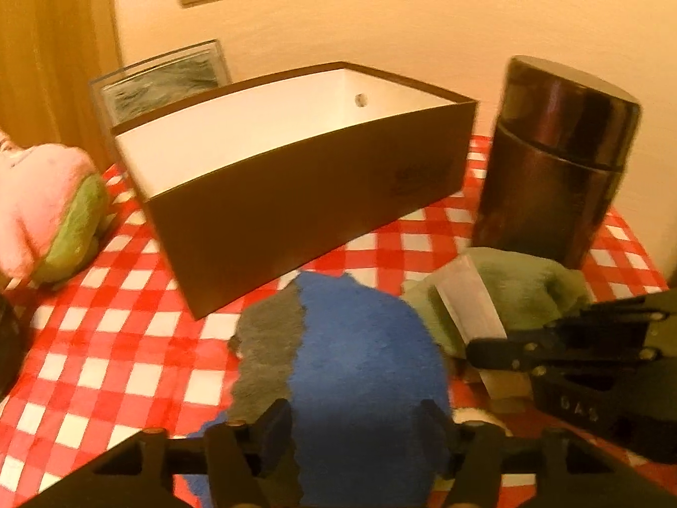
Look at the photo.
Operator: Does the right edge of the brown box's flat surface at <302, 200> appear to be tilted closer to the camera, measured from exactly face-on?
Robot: no
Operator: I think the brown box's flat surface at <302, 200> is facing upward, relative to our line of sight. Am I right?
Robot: no
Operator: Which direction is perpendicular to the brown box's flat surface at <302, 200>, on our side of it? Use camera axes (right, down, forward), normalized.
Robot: x=0.60, y=0.52, z=-0.61
